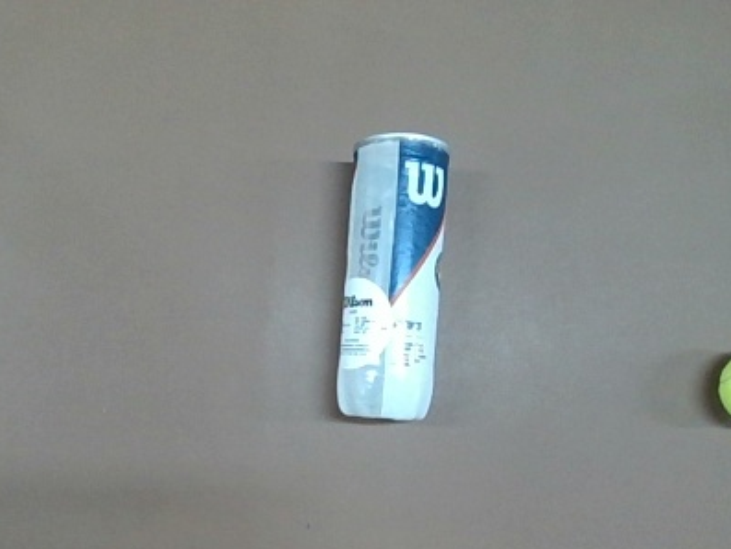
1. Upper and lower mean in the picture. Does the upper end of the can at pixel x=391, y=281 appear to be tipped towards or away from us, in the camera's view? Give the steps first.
Ends: upper x=400, y=132; lower x=382, y=419
Axis, lower to upper (right, down, forward): [0.06, -0.99, 0.16]
Result: away
